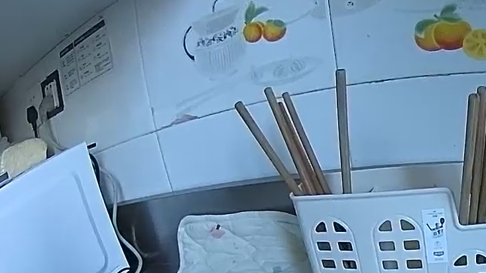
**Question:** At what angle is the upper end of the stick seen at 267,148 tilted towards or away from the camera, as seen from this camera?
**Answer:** Towards by 8 degrees.

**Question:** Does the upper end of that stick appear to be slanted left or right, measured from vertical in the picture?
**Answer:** Left.

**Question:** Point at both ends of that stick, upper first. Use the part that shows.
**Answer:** 236,102 and 299,195

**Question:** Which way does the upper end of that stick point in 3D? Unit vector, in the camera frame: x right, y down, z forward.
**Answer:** [-0.58, -0.81, -0.07]

